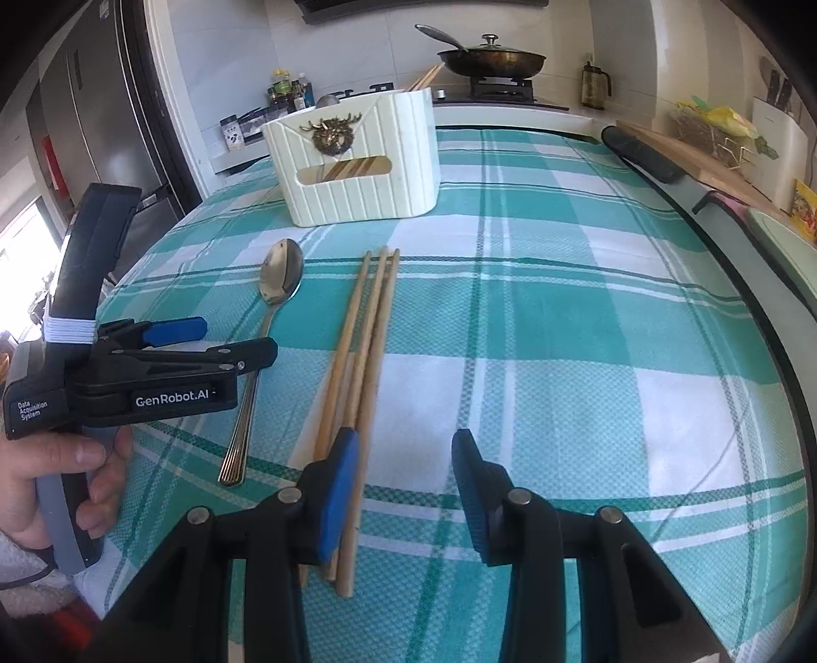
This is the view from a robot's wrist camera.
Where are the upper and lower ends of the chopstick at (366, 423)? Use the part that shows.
(394, 248) and (343, 597)
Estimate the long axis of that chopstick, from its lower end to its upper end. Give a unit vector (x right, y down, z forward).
[0.06, -0.74, 0.67]
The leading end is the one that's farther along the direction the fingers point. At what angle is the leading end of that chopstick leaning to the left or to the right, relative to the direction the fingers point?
right by 5 degrees
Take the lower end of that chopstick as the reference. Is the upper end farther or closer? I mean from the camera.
farther
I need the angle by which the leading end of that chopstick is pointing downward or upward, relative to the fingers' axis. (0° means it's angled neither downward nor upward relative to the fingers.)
up by 37 degrees
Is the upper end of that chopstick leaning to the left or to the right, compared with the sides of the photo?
right
